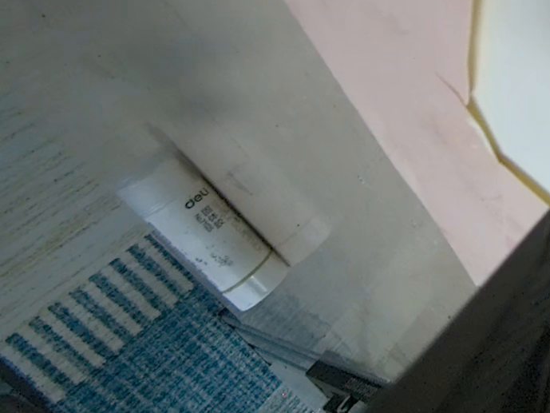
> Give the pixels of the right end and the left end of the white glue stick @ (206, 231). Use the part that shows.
(268, 292) and (141, 166)
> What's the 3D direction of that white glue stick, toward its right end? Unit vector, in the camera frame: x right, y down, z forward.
(0.63, 0.75, 0.21)
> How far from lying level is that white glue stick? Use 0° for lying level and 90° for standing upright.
0 degrees
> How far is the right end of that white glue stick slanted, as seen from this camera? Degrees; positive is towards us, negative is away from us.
-10
